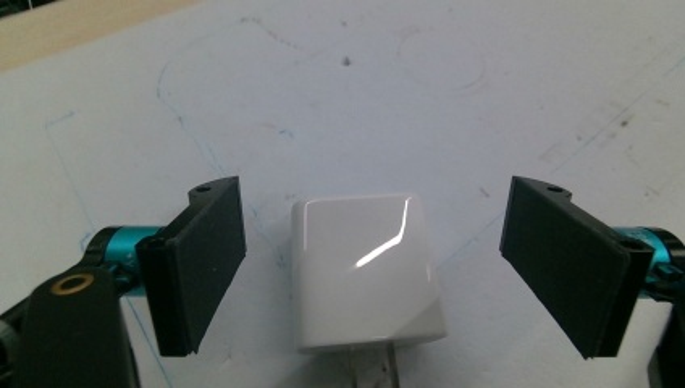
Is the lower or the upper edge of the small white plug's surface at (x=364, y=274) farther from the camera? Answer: Upper
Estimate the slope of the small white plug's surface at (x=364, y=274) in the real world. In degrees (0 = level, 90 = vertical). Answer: 2°
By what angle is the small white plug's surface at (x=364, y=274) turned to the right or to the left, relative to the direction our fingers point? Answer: 2° right
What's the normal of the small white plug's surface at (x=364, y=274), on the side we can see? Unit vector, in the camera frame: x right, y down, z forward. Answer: [0.02, -0.45, -0.89]
